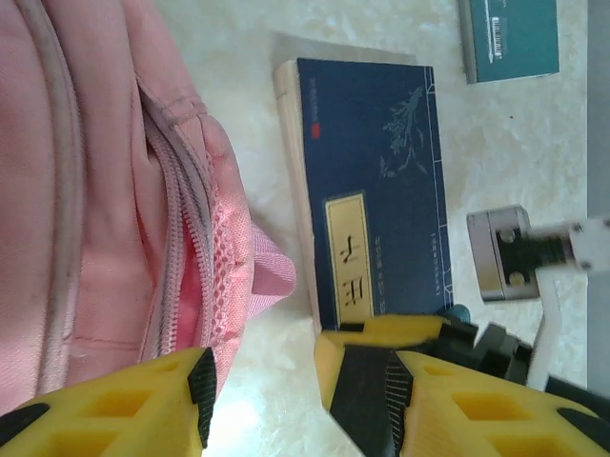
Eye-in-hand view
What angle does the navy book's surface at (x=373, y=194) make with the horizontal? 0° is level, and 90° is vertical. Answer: 0°.
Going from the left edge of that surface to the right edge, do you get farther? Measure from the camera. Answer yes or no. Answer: Yes.
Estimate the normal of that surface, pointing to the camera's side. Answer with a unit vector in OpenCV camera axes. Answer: [0.58, 0.05, -0.81]
